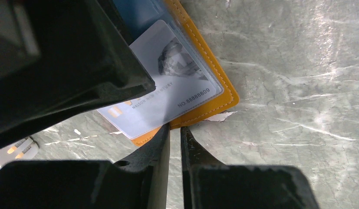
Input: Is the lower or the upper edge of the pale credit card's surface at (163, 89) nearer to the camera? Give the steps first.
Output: Normal (right, down, forward): [-0.21, 0.50, -0.84]
Result: Upper
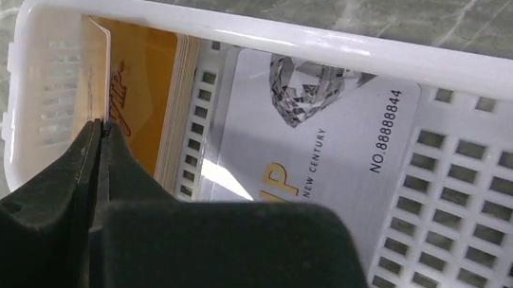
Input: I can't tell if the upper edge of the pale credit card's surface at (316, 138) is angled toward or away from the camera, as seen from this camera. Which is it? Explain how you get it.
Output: Normal (right, down, forward): [-0.40, 0.18, -0.90]
Result: Toward
